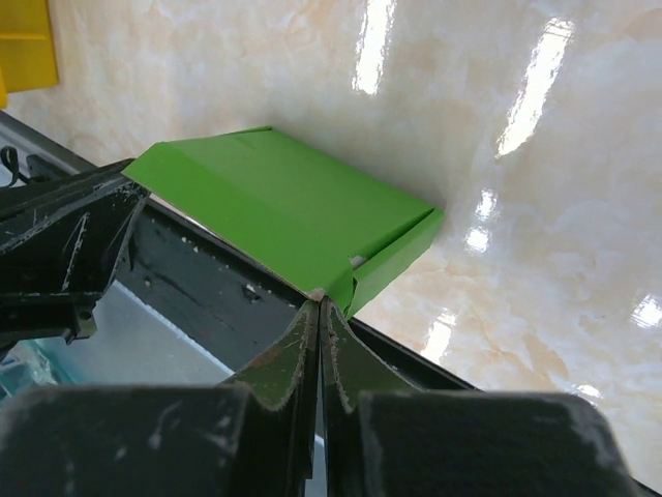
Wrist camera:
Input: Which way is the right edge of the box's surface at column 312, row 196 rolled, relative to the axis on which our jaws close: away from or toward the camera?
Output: Away
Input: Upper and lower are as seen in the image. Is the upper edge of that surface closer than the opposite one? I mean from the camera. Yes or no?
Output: No
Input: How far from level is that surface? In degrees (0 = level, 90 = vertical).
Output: 90 degrees
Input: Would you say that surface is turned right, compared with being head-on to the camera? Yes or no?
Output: Yes
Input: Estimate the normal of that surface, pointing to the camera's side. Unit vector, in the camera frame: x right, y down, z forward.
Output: x=0.23, y=-0.80, z=-0.55
